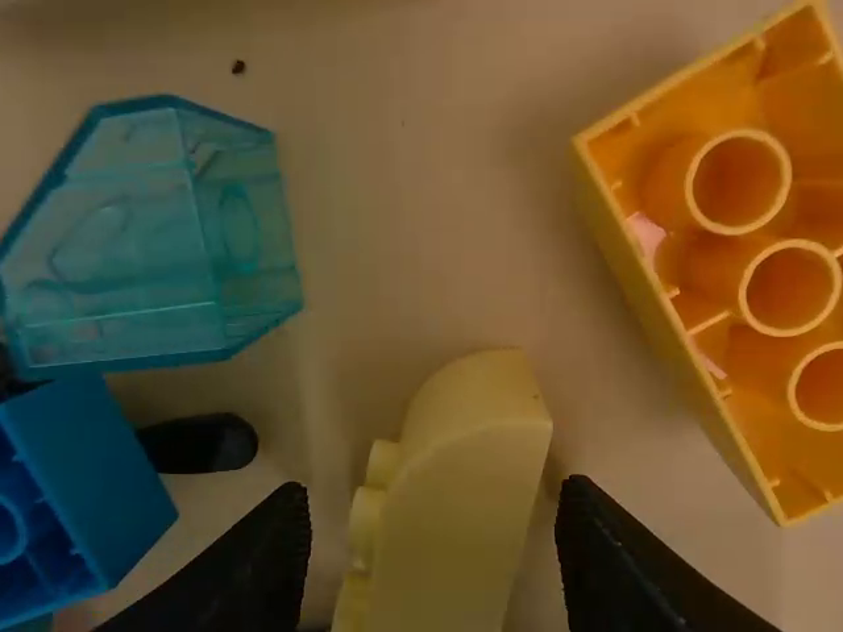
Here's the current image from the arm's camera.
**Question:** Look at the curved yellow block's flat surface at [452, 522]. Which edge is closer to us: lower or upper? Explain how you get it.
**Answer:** Normal (right, down, forward): [-0.07, 0.27, -0.96]
Result: the upper edge

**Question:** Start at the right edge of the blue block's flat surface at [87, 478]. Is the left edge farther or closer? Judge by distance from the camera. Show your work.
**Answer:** Normal (right, down, forward): [0.96, -0.22, -0.15]
Result: closer

